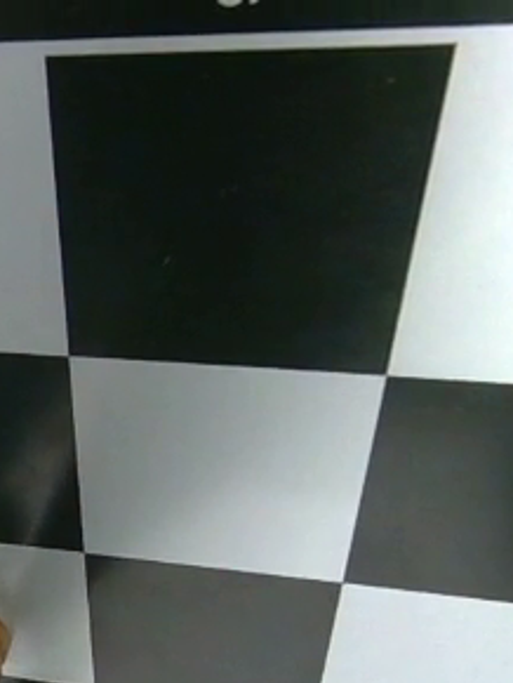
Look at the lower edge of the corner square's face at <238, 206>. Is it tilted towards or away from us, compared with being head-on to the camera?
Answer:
Away.
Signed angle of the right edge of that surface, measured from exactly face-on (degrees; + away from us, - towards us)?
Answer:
-6
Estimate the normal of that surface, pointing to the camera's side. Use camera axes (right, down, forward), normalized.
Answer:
(-0.08, 0.60, -0.79)
